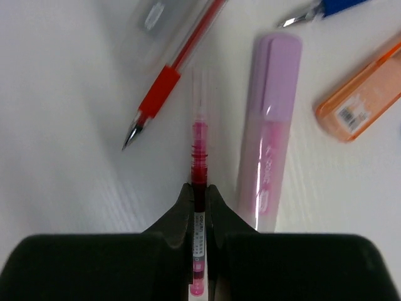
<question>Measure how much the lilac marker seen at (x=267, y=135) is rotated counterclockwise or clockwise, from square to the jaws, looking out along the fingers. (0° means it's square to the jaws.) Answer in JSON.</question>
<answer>{"direction": "clockwise", "degrees": 5}</answer>
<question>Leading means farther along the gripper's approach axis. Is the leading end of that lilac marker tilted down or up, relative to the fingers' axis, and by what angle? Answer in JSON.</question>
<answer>{"direction": "up", "degrees": 53}</answer>
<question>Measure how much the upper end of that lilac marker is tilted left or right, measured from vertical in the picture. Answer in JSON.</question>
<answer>{"direction": "right", "degrees": 7}</answer>
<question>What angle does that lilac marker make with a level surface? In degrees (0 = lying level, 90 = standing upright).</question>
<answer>1 degree.</answer>
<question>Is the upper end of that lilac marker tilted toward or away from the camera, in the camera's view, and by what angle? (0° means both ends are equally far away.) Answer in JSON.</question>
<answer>{"direction": "toward", "degrees": 7}</answer>
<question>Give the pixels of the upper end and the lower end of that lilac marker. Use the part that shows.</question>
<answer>(x=279, y=33) and (x=255, y=230)</answer>
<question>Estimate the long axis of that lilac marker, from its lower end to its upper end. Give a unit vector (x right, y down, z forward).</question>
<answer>(0.07, -0.98, -0.19)</answer>
